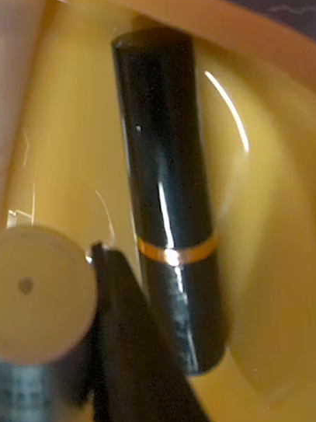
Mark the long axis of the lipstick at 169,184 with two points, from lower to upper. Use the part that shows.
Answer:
193,374 and 149,28
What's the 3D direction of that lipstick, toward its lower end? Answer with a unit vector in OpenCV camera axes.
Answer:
(0.09, 0.88, 0.47)
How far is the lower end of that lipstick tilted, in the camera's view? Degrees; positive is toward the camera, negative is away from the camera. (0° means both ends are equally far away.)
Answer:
-28
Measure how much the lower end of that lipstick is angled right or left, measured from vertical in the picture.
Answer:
7° right.
